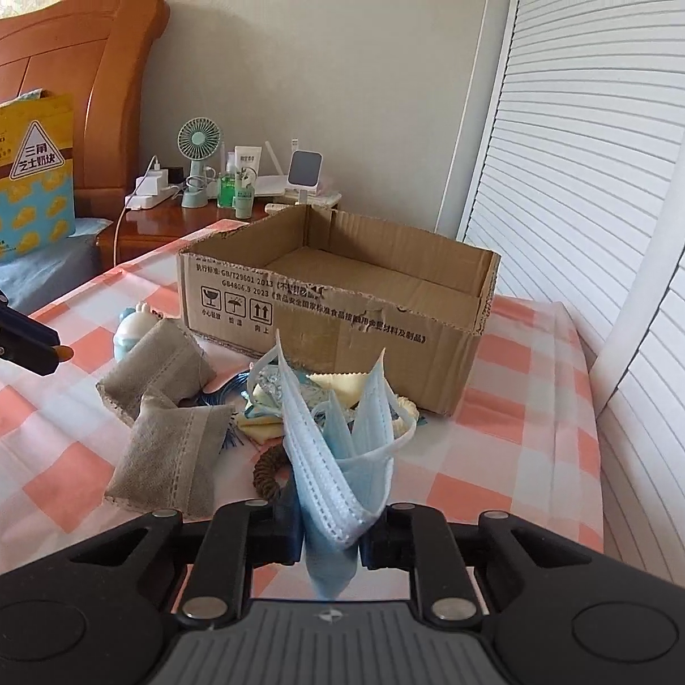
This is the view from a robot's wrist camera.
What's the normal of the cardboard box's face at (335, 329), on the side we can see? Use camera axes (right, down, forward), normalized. (-0.36, 0.45, -0.82)
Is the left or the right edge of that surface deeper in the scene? the left edge
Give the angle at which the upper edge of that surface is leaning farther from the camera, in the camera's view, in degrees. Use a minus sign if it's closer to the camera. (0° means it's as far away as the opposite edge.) -27
